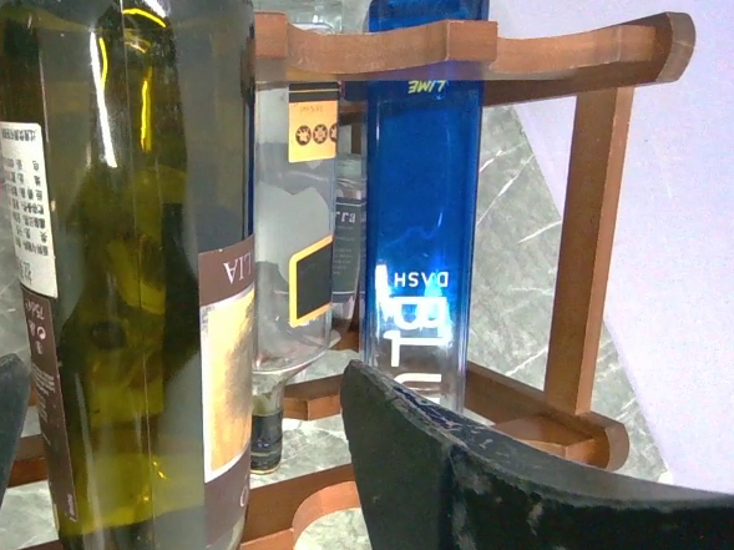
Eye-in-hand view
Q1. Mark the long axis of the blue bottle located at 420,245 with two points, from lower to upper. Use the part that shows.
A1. 415,406 and 423,74

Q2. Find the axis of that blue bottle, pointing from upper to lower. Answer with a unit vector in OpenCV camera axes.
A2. (0.00, 0.98, 0.19)

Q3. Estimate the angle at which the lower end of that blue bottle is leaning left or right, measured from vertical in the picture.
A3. 1 deg left

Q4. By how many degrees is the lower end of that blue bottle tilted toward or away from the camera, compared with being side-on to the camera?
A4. 9 deg away

